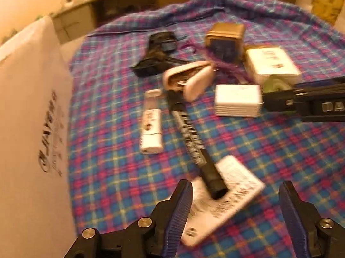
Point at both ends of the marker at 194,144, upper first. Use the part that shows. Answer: 169,90 and 221,197
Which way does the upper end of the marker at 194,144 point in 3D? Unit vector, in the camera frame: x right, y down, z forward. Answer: [-0.26, -0.65, 0.71]
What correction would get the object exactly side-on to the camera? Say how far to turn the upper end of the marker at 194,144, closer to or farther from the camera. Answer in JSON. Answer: {"turn": "closer", "degrees": 43}
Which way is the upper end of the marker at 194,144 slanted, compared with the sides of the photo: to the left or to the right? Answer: left
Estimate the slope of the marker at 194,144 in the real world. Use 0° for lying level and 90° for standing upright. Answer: 4°
